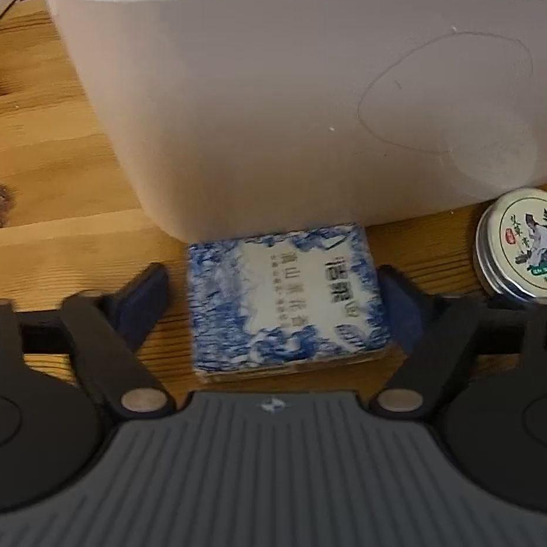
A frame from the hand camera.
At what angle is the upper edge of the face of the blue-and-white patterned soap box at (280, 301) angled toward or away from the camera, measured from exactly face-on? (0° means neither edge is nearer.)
away from the camera by 19°
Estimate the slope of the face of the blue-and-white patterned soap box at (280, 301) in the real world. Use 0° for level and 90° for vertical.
2°
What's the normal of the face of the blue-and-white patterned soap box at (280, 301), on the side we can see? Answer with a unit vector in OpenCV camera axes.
x=-0.01, y=-0.38, z=-0.92
